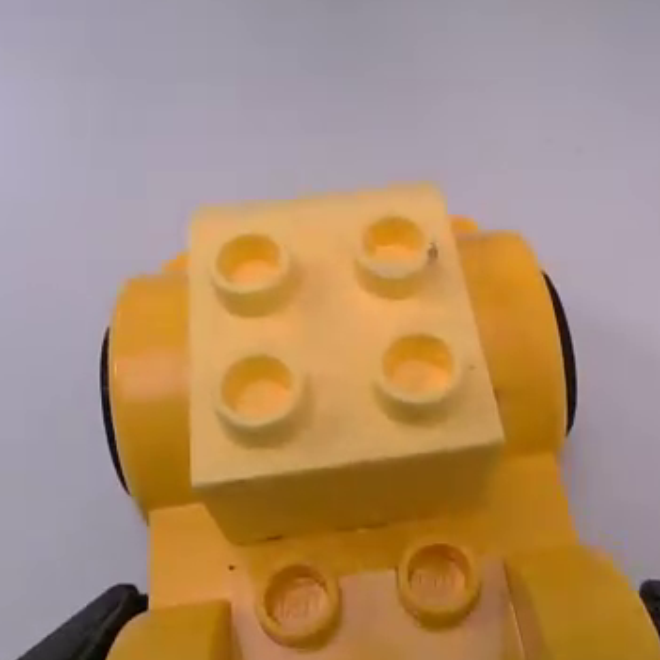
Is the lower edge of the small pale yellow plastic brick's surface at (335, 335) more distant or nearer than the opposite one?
Nearer

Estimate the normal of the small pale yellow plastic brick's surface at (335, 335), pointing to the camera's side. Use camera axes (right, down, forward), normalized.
(-0.07, -0.54, -0.84)

